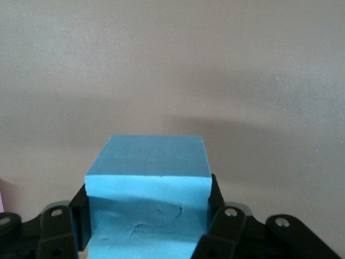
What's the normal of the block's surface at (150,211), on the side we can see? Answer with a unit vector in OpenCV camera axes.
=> (0.02, 0.29, -0.96)
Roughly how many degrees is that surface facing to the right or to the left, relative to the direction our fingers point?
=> 1 degree right.
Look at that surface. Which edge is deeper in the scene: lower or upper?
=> Lower.
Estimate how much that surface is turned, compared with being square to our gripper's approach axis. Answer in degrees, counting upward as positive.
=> -5
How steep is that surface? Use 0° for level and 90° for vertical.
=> 4 degrees.
